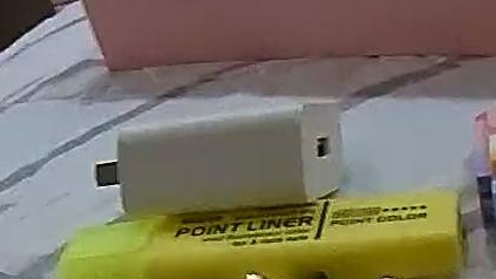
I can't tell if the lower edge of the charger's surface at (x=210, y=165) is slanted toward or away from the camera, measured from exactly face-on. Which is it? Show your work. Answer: Normal (right, down, forward): (-0.34, 0.11, -0.93)
Result: Away from the camera.
